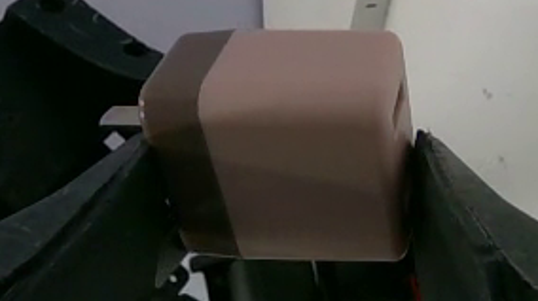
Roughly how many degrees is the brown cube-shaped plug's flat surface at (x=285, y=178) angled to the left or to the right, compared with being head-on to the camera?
to the left by 12 degrees
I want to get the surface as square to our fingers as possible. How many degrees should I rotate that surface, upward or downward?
turn it downward by 18 degrees
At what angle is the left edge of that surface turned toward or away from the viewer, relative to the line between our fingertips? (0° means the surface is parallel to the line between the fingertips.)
away from the viewer by 7 degrees
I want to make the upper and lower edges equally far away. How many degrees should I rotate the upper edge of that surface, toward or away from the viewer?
turn it away from the viewer by 42 degrees
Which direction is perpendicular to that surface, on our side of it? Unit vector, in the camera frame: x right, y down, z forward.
(-0.18, 0.63, -0.76)
